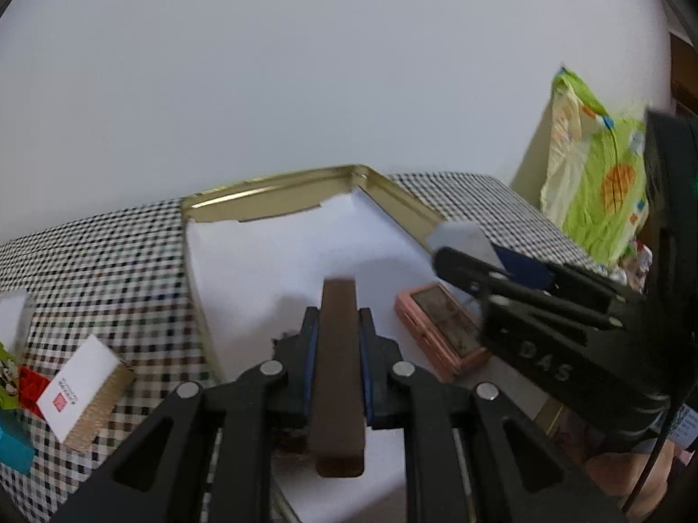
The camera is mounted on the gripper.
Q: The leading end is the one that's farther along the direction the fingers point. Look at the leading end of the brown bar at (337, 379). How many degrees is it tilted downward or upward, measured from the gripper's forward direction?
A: 12° up
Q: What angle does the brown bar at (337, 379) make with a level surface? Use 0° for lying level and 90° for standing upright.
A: 13°
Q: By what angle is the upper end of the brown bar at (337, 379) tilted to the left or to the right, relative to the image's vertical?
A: 2° right
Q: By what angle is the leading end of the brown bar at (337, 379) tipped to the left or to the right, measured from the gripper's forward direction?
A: 2° right
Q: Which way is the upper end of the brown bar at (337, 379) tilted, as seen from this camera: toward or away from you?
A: away
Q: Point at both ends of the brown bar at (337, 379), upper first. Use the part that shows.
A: (341, 279) and (334, 477)
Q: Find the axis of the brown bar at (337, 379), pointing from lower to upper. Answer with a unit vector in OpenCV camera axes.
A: [-0.01, -0.51, 0.86]
